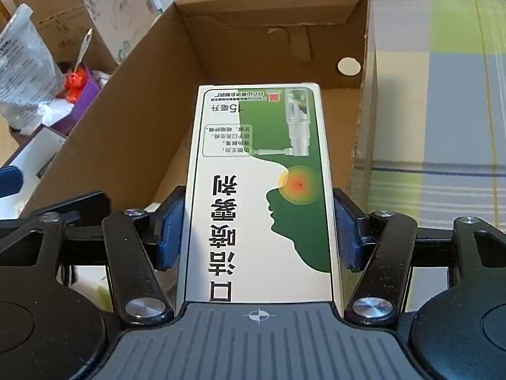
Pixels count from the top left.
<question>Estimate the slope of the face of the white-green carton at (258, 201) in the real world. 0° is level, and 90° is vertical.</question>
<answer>12 degrees.</answer>
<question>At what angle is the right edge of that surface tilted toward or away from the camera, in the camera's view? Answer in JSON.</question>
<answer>{"direction": "toward", "degrees": 3}</answer>
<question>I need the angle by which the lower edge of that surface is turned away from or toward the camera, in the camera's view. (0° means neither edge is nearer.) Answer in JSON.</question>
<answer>{"direction": "toward", "degrees": 29}</answer>
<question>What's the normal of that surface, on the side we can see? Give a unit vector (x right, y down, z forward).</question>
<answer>x=-0.06, y=-0.50, z=-0.86</answer>
